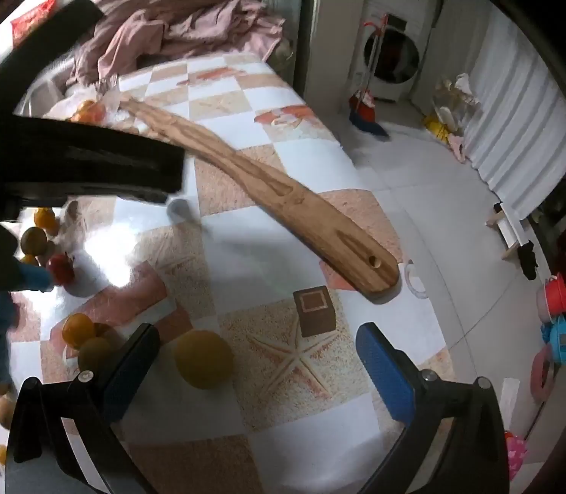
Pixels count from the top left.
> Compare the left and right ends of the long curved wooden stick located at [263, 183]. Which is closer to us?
Right
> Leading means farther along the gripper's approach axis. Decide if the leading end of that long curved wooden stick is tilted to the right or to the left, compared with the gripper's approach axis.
Left
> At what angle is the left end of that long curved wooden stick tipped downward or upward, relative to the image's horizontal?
Up by 35 degrees
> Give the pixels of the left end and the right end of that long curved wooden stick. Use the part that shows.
[122, 100] and [392, 287]
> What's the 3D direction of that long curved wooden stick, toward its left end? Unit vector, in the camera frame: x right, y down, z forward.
x=-0.73, y=-0.62, z=0.28
